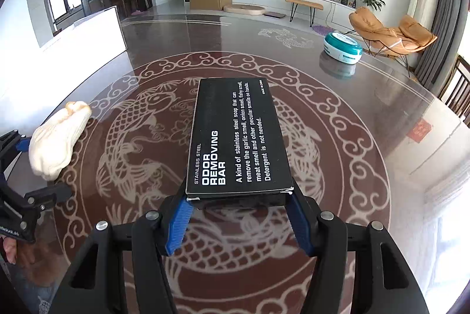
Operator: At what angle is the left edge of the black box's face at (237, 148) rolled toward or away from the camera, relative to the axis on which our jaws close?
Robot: toward by 1 degree
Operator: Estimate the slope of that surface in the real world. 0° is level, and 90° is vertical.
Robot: 1 degree
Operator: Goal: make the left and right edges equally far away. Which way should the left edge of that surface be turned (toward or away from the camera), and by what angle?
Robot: turn it away from the camera by 1 degree
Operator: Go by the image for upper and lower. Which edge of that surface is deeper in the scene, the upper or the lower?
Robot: upper
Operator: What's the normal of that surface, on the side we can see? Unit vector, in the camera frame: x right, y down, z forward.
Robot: x=0.00, y=-0.52, z=-0.86
